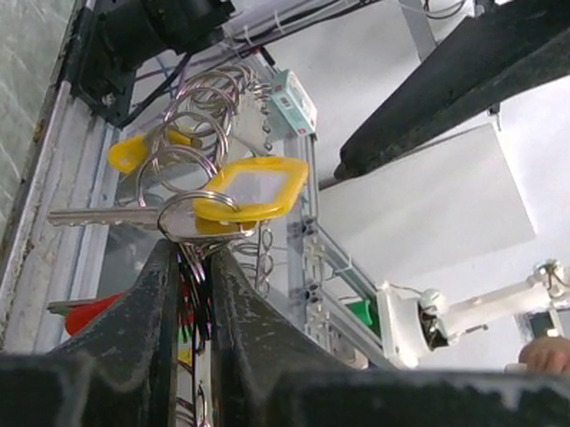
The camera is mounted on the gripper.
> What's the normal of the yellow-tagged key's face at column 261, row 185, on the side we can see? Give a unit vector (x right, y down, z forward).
(0.00, -0.91, -0.41)
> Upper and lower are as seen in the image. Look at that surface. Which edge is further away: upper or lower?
Upper
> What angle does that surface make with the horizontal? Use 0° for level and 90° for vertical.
65 deg
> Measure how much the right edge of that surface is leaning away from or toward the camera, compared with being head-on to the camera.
Toward by 2 deg
